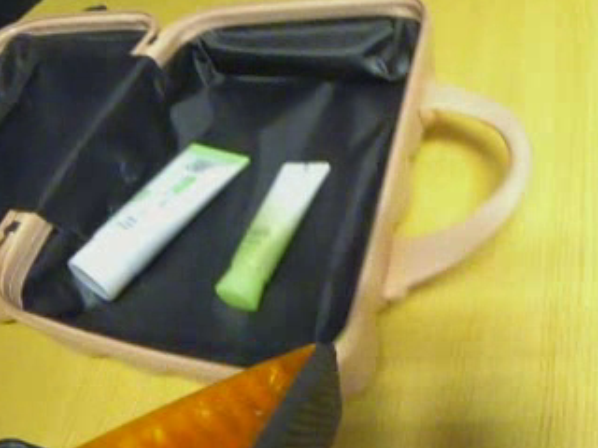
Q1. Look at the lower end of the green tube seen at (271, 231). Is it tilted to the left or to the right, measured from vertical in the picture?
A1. to the left

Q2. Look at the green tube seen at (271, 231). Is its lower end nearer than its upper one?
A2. yes

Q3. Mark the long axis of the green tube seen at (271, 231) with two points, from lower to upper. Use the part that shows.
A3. (231, 306) and (312, 156)

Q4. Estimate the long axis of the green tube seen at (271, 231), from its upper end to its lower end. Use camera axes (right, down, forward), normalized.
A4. x=-0.36, y=0.77, z=-0.52

